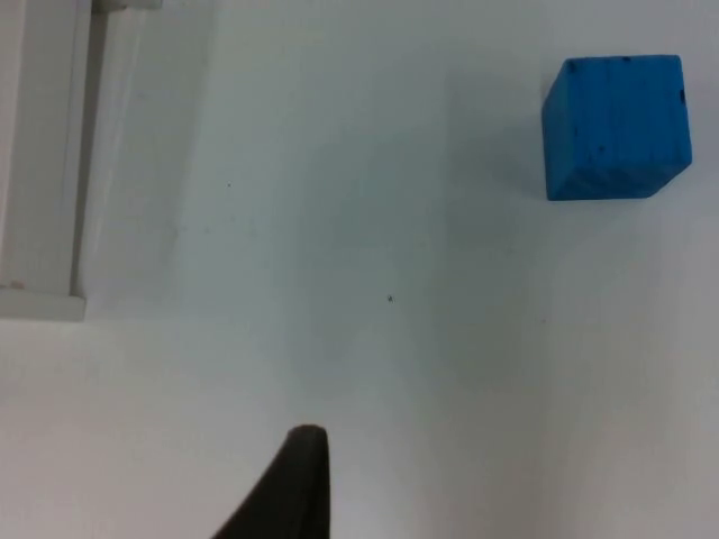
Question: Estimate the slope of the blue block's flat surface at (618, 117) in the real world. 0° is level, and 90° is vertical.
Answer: 1 deg

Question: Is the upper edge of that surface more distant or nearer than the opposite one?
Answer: More distant

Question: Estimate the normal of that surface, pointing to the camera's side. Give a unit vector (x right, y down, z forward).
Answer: (-0.07, -0.22, -0.97)

